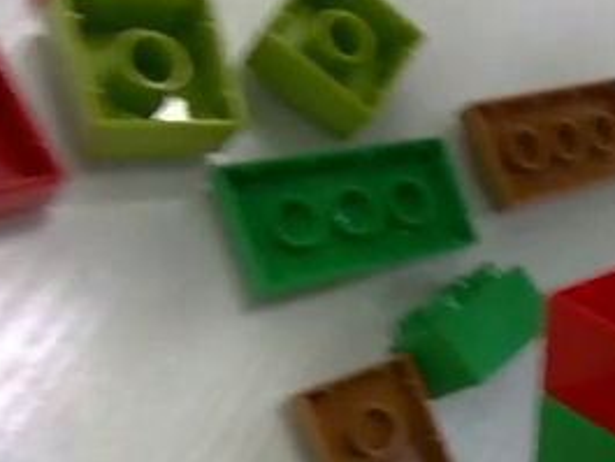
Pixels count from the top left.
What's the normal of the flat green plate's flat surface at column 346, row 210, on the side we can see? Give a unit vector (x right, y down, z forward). [0.31, -0.30, -0.90]
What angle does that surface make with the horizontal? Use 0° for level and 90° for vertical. 1 deg
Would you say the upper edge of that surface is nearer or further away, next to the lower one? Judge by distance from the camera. Further away
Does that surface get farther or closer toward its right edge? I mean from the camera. Farther
